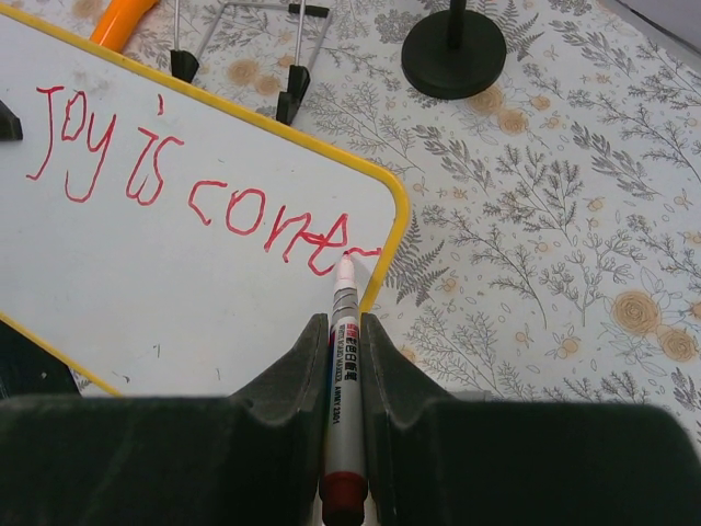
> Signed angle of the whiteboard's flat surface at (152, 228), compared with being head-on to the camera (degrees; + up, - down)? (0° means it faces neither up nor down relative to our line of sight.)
-6
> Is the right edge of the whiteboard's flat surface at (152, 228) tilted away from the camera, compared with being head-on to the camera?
No.
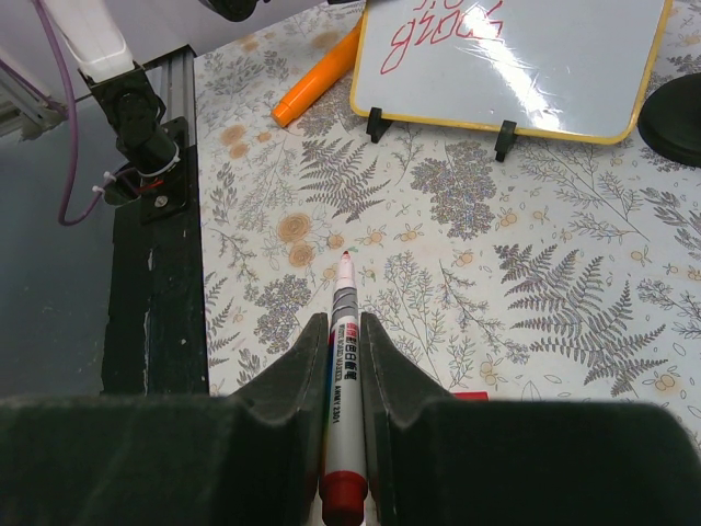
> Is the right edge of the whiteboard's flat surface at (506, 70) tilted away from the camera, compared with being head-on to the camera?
No.
